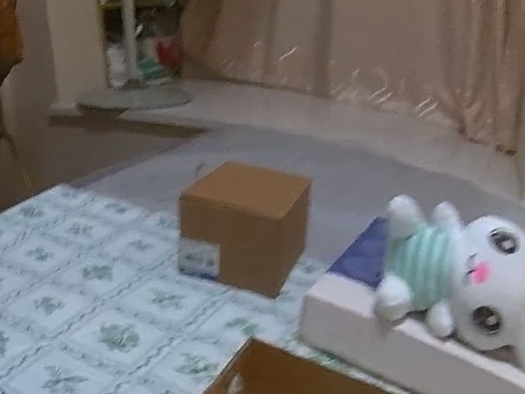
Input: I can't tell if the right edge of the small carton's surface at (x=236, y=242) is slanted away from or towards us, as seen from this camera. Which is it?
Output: Towards us
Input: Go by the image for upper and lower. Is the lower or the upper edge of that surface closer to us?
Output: The upper edge
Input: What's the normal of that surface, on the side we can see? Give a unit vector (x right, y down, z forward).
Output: [-0.28, 0.27, -0.92]
